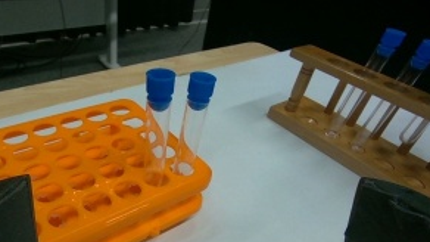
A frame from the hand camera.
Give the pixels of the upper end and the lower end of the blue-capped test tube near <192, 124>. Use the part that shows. <203, 71> and <182, 174>
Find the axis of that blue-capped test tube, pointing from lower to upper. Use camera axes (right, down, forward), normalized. x=0.21, y=-0.84, z=-0.50
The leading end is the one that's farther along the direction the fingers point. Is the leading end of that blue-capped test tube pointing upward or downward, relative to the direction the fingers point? Down.
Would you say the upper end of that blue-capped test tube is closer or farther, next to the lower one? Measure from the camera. Closer.
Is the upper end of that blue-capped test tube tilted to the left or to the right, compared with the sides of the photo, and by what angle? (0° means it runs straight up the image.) Right by 12°.
